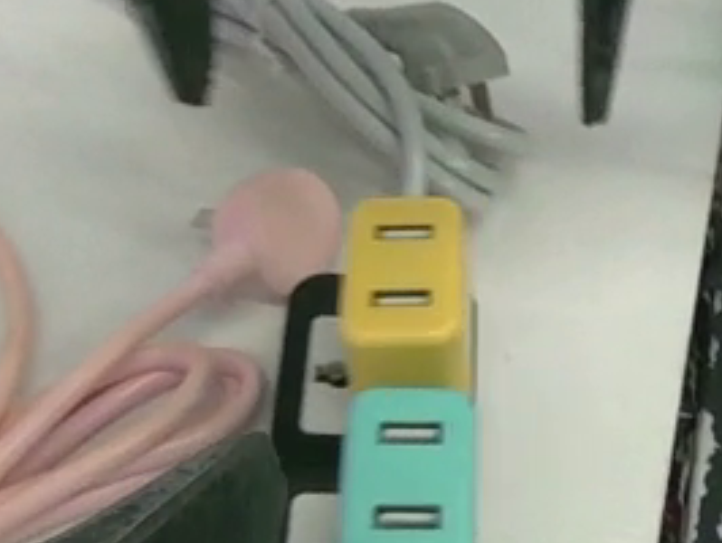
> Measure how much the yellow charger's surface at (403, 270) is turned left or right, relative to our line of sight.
left by 5°
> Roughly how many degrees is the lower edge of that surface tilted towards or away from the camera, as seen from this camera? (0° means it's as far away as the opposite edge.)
towards the camera by 38°
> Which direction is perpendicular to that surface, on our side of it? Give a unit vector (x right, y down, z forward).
[-0.09, -0.61, -0.79]
